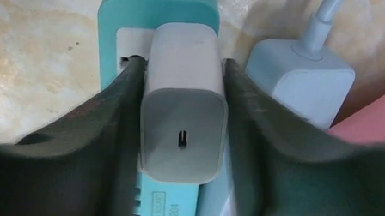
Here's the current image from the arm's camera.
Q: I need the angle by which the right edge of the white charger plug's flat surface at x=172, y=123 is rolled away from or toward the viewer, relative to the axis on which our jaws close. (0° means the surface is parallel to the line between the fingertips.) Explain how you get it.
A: Normal (right, down, forward): (-0.01, 0.62, -0.78)
Line between the fingertips: (1.00, 0.00, 0.00)
Result: 0°
